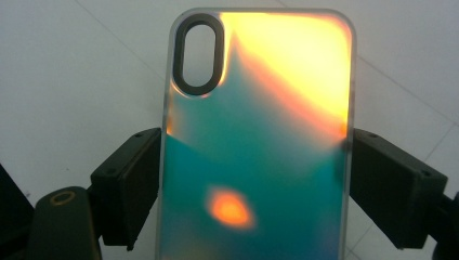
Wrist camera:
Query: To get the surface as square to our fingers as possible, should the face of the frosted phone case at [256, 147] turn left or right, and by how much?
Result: turn it right by 4°
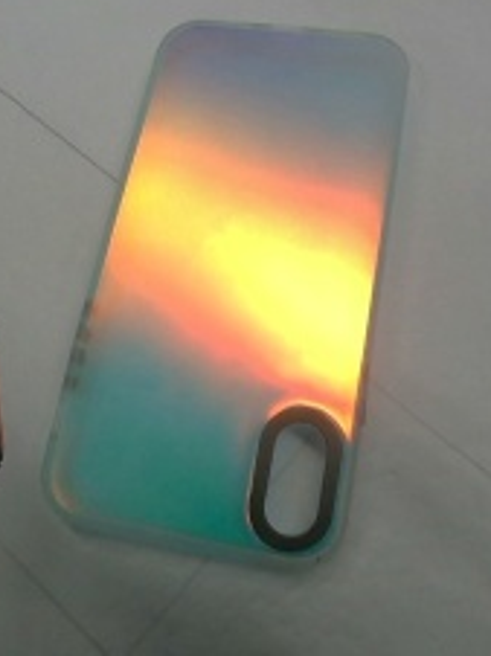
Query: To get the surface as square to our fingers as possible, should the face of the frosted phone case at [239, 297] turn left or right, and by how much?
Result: turn it right by 6°
